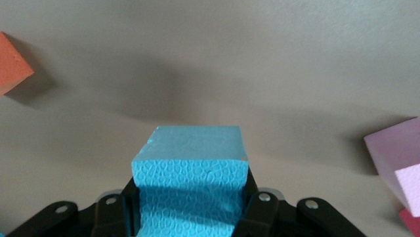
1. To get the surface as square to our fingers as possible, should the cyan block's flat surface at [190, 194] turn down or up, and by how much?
Turn it 1° up.
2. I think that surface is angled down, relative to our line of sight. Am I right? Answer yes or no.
Yes.
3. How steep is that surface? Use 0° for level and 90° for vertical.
12°.
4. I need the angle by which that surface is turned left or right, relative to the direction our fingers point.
3° left.
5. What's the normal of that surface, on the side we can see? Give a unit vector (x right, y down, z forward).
[-0.05, 0.27, -0.96]
